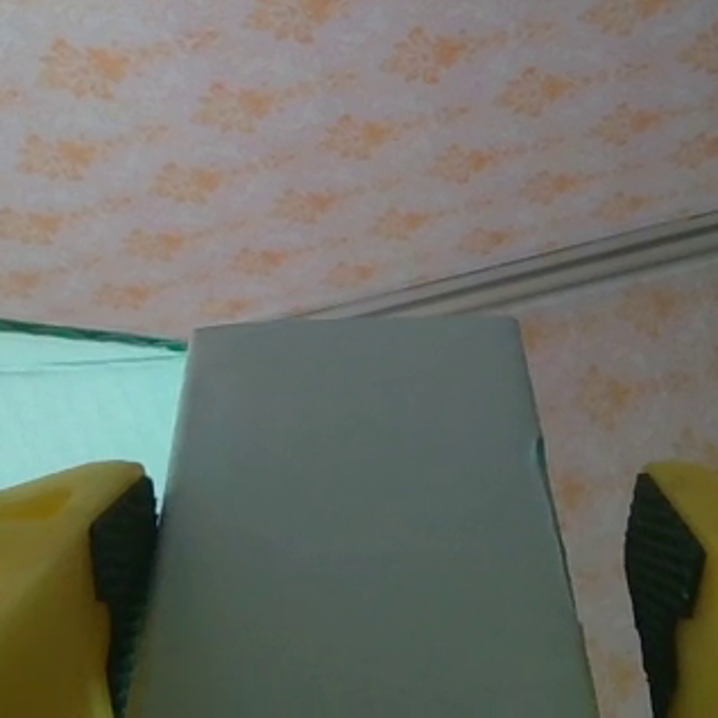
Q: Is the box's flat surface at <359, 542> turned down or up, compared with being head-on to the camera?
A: up
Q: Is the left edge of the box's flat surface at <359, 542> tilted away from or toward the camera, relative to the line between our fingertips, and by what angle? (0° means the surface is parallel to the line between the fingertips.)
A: 0°
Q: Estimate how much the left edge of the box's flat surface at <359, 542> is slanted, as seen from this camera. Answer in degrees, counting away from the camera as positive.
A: 1
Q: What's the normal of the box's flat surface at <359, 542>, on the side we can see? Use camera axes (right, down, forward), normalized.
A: (-0.02, -0.60, -0.80)
